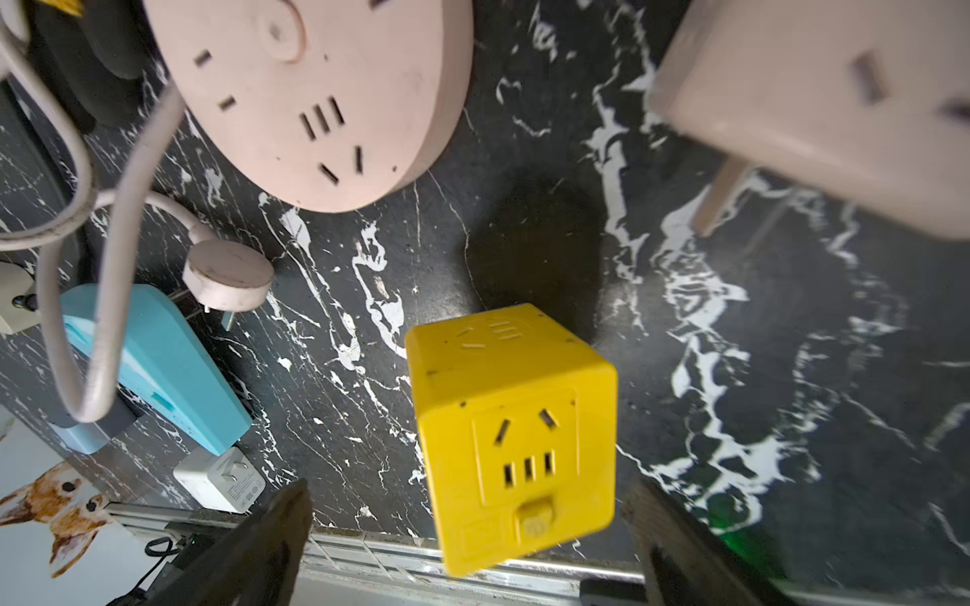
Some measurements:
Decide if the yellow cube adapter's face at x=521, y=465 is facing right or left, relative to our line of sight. Right.
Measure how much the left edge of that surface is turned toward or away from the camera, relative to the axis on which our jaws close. 13 degrees toward.
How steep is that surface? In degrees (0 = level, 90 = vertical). 35 degrees.
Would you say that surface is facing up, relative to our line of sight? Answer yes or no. No.
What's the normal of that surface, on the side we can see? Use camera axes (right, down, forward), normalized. x=0.25, y=0.20, z=-0.95
